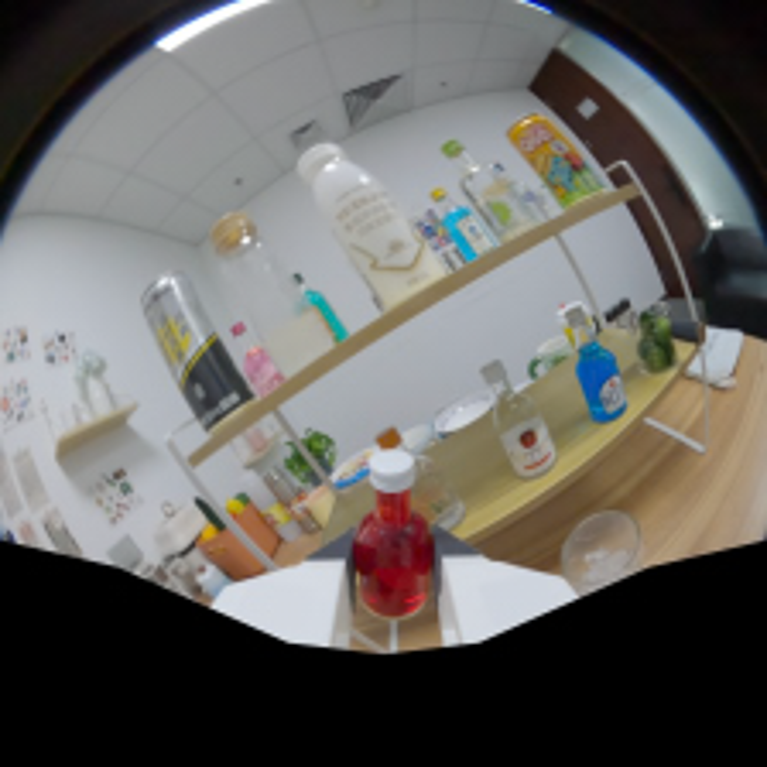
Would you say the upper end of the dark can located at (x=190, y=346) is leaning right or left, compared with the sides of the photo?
left
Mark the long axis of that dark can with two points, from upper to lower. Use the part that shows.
(x=160, y=276) and (x=228, y=414)
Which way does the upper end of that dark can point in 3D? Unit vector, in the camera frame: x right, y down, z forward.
x=-0.52, y=-0.84, z=-0.13
